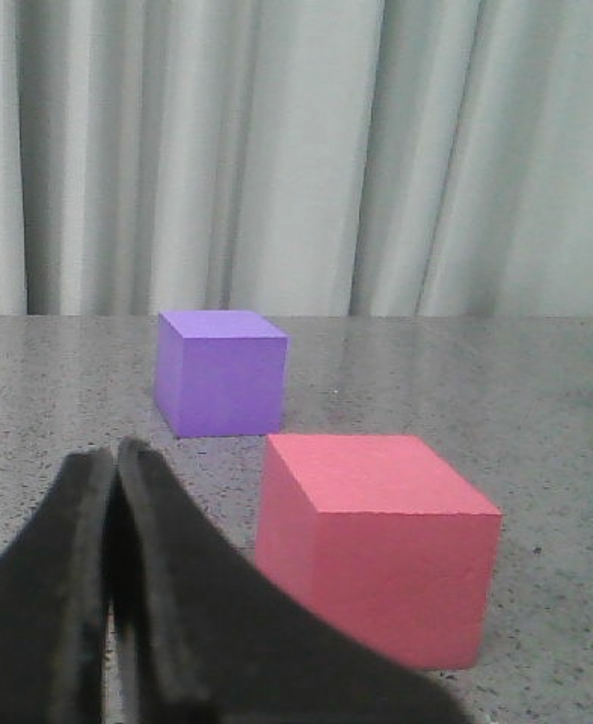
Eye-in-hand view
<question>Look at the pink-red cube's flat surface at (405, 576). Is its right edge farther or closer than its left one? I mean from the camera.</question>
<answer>Farther</answer>
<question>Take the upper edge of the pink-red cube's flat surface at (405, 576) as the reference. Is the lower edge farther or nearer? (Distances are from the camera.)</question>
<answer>Farther</answer>
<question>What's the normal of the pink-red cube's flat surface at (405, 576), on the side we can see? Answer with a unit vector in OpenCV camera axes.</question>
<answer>(0.28, 0.32, -0.91)</answer>
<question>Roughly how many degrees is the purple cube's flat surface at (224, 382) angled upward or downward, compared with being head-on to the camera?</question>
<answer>22° downward</answer>
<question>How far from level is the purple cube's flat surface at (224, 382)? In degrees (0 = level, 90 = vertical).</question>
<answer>90°</answer>
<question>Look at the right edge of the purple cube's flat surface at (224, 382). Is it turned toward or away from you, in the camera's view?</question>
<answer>Away from me</answer>
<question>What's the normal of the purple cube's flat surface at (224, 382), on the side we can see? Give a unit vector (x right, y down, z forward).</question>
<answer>(0.38, 0.33, -0.87)</answer>
